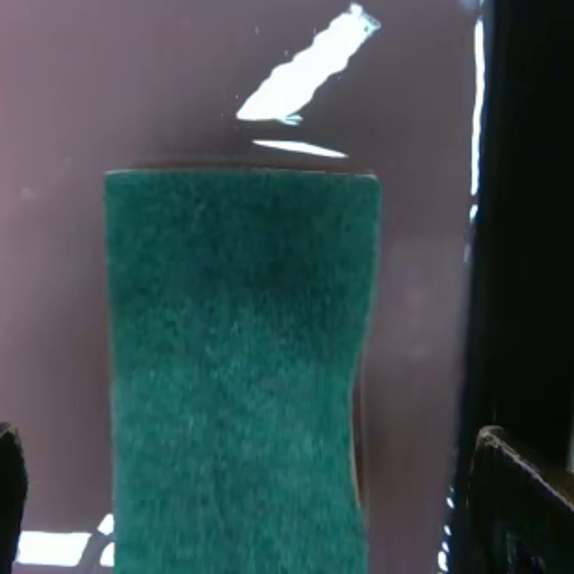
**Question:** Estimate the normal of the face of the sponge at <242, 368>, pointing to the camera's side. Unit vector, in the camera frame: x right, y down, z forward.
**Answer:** (0.08, 0.18, -0.98)

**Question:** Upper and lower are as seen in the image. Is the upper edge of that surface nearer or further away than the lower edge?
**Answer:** nearer

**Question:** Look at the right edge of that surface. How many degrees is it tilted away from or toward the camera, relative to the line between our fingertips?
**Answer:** away by 1°

